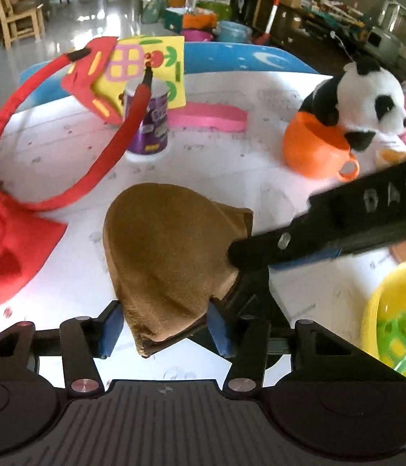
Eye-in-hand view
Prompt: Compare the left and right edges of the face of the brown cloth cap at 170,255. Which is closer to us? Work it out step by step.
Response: Normal (right, down, forward): (0.29, -0.37, -0.88)
Result: The left edge.

